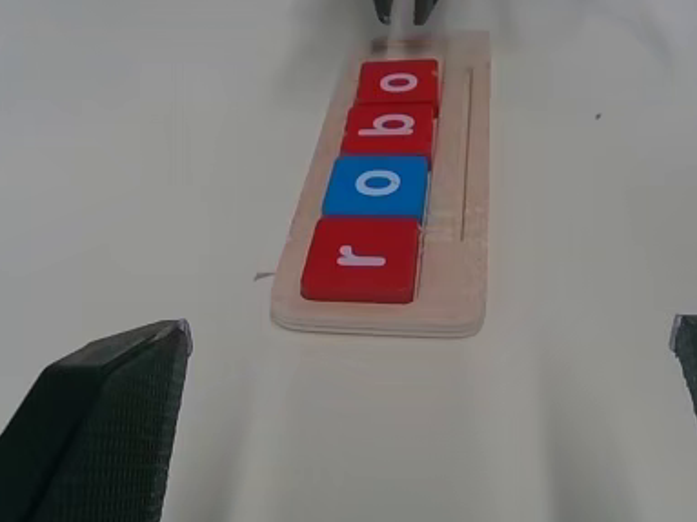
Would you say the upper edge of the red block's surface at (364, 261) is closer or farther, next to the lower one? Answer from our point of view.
farther
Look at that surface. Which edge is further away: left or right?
left
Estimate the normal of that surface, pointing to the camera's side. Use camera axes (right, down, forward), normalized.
(-0.12, -0.69, -0.71)
